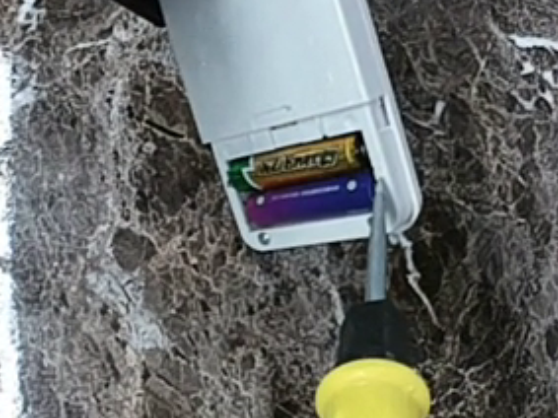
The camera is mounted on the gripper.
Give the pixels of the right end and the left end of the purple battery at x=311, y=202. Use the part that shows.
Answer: x=375, y=191 and x=246, y=213
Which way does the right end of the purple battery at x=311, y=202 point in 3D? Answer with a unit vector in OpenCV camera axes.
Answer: [0.81, -0.14, -0.57]
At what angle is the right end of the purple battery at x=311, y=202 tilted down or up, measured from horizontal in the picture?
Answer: 10° up
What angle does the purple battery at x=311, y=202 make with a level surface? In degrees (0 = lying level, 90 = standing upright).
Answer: 40°
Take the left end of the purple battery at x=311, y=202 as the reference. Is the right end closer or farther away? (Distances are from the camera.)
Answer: Closer
